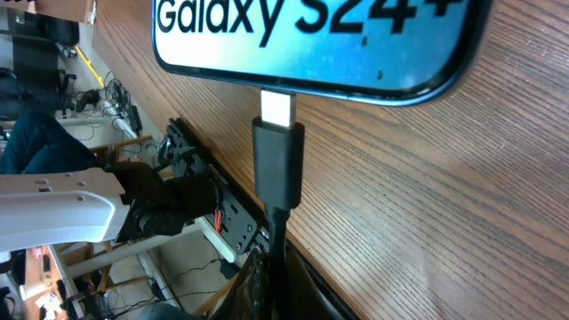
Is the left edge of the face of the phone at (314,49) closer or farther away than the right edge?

Farther away.

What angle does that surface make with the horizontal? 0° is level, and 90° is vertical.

2°.

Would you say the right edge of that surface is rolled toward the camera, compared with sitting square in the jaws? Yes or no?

Yes.

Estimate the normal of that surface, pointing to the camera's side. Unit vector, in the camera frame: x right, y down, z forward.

(-0.60, 0.15, -0.79)

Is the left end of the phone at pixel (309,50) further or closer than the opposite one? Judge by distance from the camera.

Further.

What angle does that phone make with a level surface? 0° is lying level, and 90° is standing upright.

1°.

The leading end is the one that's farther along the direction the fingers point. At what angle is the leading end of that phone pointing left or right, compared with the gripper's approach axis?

52° left.

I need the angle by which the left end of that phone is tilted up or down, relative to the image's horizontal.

5° up.

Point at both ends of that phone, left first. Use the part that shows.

(152,36) and (475,66)

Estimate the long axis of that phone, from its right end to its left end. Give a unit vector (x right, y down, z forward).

(-0.79, -0.29, 0.54)

